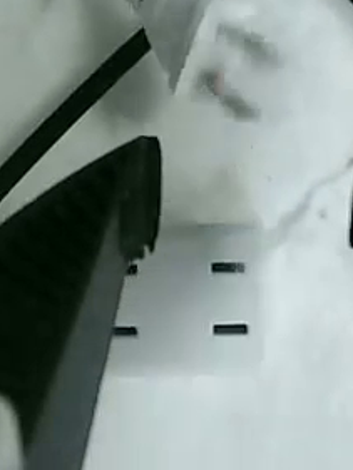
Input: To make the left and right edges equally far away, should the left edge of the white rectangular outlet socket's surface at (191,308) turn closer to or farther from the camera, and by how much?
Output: Turn it closer to the camera by 3 degrees.
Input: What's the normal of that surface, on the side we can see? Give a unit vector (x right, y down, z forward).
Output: [-0.07, 0.02, -1.00]
